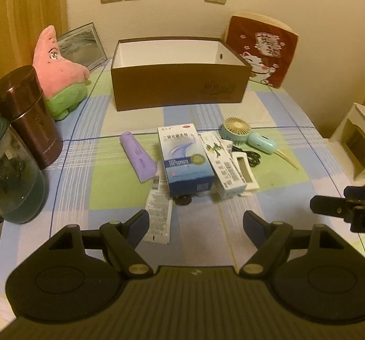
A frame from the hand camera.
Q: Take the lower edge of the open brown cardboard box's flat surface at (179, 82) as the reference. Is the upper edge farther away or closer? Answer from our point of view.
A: closer
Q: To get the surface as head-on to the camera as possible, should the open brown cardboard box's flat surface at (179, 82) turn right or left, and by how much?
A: turn it 13° left
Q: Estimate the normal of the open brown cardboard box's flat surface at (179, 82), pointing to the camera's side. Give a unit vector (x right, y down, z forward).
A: [0.22, 0.82, -0.54]
